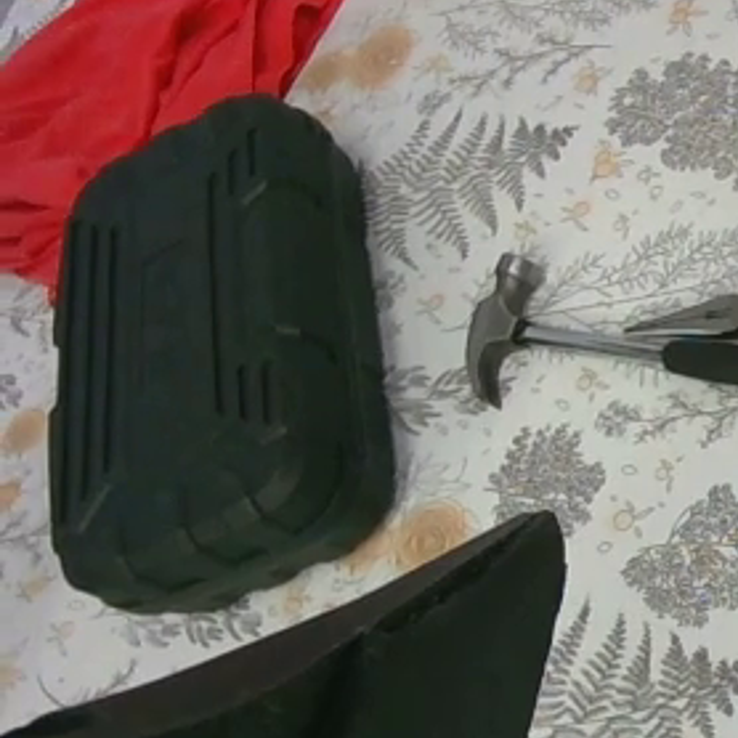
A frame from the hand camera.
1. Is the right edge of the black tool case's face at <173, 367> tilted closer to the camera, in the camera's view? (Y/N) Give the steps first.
Normal (right, down, forward): x=-0.63, y=-0.39, z=-0.68
Result: Y
